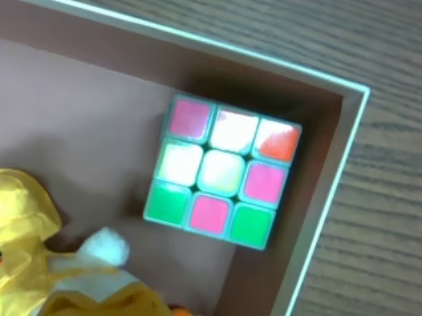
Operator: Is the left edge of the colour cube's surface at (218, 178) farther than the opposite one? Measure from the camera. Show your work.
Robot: Normal (right, down, forward): x=0.14, y=-0.03, z=-0.99
Result: no
